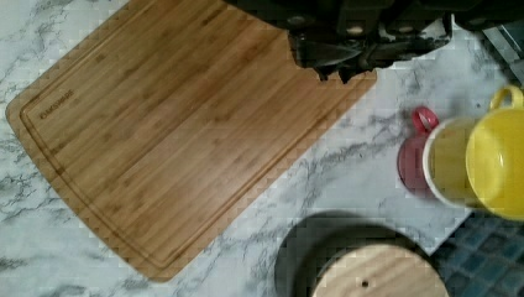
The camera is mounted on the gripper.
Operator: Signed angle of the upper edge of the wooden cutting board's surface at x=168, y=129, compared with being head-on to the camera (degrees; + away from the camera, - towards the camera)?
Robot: 5
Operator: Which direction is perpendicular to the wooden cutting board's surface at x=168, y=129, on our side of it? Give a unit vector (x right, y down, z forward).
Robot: (0.08, -0.04, -1.00)
